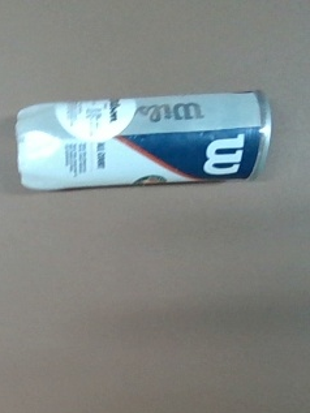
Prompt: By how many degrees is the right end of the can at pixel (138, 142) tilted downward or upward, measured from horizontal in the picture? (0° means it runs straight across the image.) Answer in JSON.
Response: {"direction": "up", "degrees": 4}

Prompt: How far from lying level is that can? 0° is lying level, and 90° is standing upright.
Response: 0 degrees

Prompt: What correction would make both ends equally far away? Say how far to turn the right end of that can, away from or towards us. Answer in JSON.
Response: {"turn": "towards", "degrees": 8}

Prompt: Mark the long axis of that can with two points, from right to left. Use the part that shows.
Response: (270, 132) and (17, 152)

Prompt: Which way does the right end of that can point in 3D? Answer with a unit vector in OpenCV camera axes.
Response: (0.99, -0.05, 0.16)

